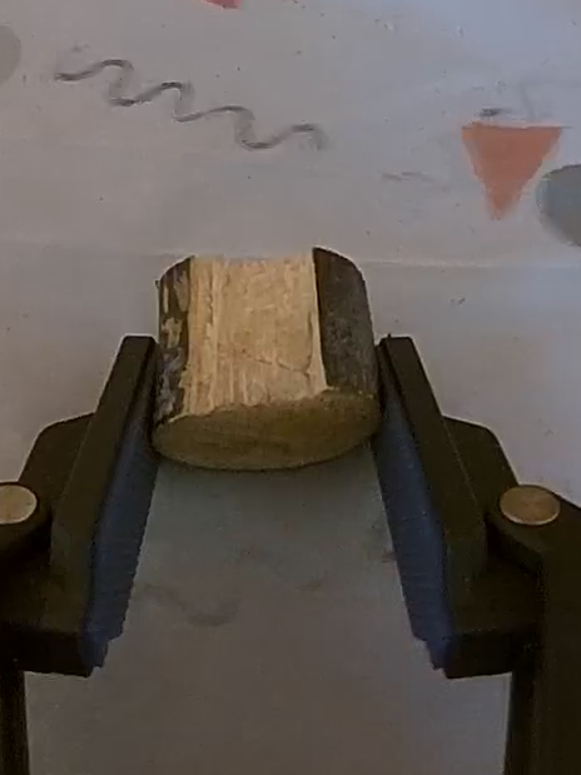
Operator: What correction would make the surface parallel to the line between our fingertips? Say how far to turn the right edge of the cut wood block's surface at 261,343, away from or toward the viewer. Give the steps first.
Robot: Normal (right, down, forward): [0.01, -0.37, -0.93]
Line between the fingertips: [1.00, 0.00, 0.03]
Result: turn it 1 degree away from the viewer
